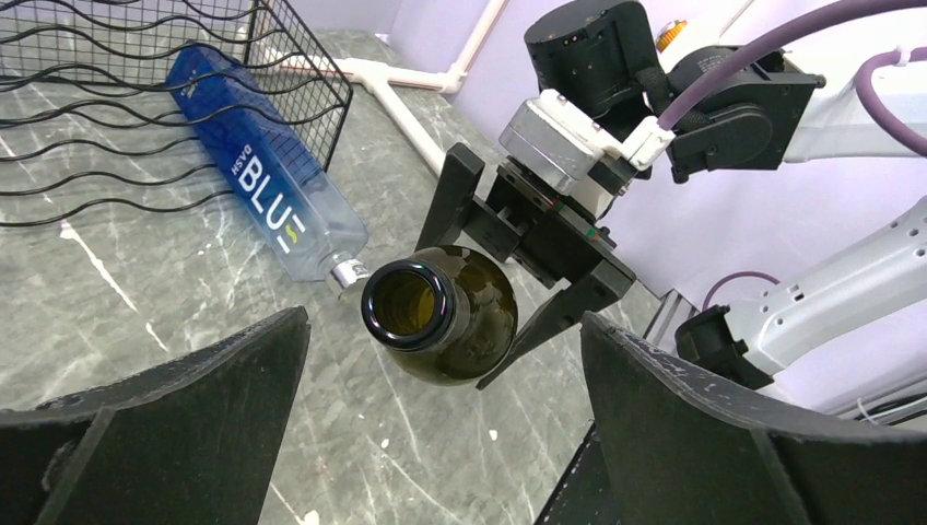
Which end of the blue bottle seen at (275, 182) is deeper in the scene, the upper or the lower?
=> The upper end
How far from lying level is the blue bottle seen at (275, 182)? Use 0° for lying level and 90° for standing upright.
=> 1 deg
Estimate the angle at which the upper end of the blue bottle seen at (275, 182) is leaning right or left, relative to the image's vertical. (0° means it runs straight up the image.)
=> 36 deg left
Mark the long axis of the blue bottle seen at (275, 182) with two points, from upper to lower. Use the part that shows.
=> (181, 50) and (354, 290)
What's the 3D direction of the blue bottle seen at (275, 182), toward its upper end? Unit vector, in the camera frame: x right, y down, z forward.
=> [-0.61, -0.73, 0.30]
